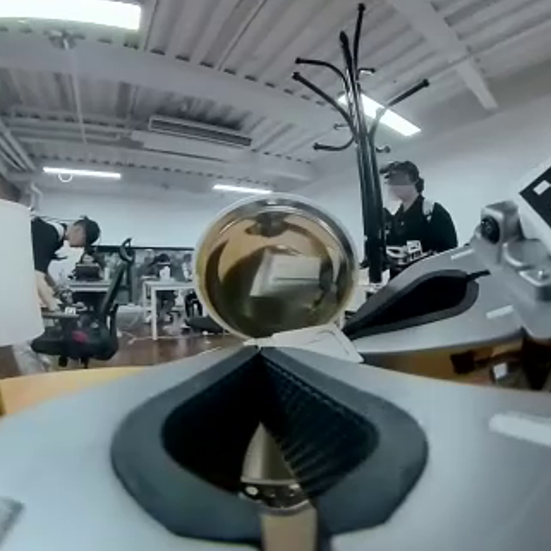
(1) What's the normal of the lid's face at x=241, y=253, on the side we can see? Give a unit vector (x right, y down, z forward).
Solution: (0.04, 0.38, -0.93)
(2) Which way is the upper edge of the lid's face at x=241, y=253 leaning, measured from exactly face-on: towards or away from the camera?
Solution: Towards
